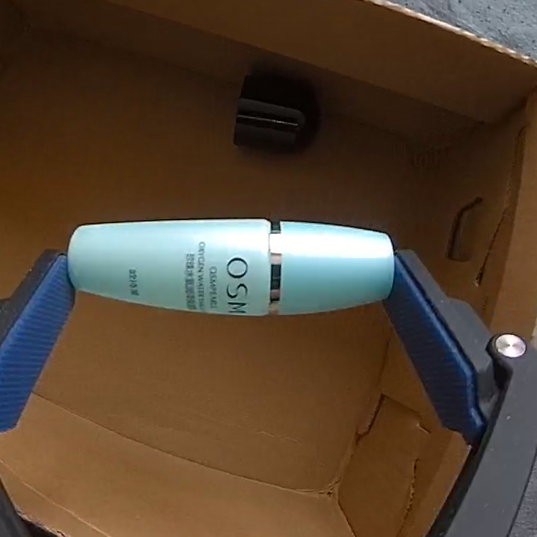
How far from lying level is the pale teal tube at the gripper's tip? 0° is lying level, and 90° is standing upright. 1°.
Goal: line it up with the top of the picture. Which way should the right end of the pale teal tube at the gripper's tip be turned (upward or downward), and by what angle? Turn it up by 3°.
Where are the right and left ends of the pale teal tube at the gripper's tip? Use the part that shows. 393,270 and 67,254
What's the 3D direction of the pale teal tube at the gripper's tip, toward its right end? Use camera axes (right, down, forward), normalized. [1.00, 0.04, 0.05]
